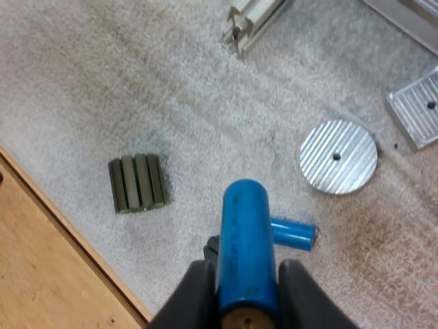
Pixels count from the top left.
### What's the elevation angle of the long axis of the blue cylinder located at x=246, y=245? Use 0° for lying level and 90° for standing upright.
55°

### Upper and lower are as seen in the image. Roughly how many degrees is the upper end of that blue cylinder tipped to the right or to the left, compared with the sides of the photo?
0°

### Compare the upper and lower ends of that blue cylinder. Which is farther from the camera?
The upper end

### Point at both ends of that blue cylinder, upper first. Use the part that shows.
x=246, y=179 and x=247, y=315

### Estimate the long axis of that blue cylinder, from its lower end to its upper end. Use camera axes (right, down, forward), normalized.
(0.06, -0.41, 0.91)

